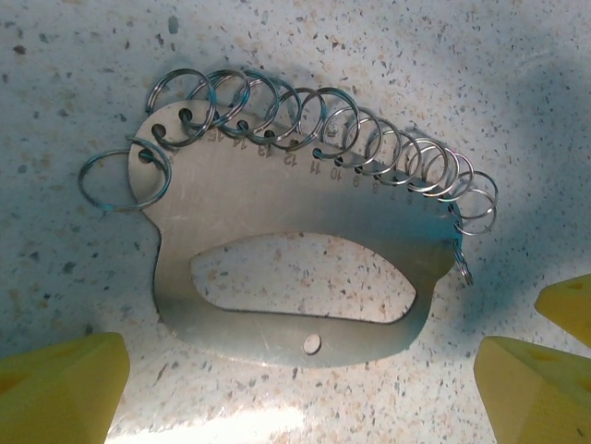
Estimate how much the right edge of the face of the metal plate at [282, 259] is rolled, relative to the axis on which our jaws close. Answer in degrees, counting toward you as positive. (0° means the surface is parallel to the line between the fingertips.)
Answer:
-31
